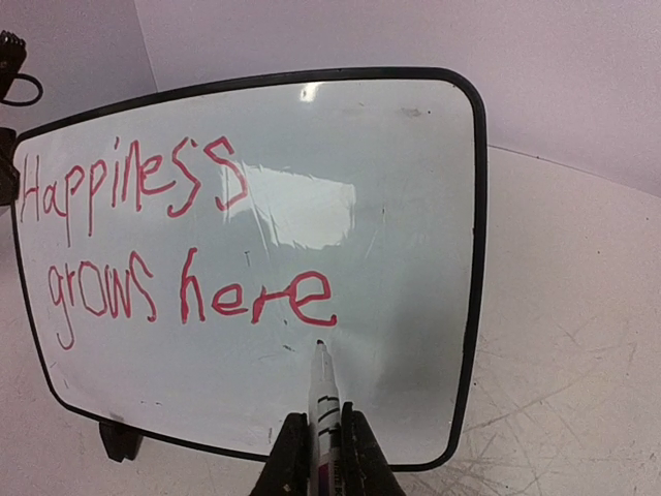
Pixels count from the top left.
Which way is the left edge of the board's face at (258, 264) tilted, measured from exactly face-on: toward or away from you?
away from me

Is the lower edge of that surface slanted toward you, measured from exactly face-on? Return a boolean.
false

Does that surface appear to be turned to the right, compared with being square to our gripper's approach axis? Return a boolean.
false

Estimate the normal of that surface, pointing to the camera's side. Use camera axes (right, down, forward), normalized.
x=-0.13, y=0.18, z=-0.97

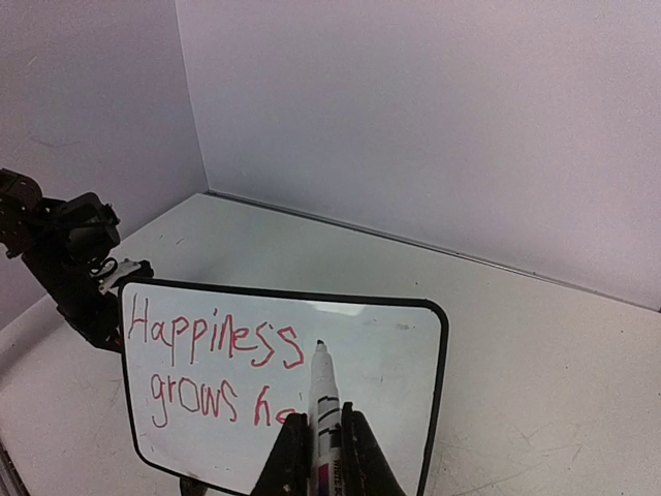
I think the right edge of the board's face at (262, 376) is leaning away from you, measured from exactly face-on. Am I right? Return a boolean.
false

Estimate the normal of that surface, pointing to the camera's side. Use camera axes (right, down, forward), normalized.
x=-0.20, y=0.01, z=-0.98

